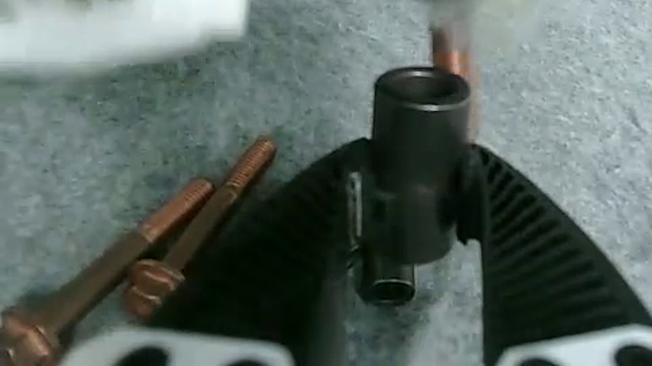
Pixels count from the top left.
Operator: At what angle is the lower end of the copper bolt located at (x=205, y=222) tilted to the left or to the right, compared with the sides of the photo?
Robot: to the left by 40°
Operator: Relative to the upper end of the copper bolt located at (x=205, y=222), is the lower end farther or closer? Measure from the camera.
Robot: closer
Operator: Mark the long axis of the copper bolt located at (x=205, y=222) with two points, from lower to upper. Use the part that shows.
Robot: (x=130, y=313) and (x=272, y=141)
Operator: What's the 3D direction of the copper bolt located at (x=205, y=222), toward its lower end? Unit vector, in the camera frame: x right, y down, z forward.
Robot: [-0.39, 0.62, -0.68]
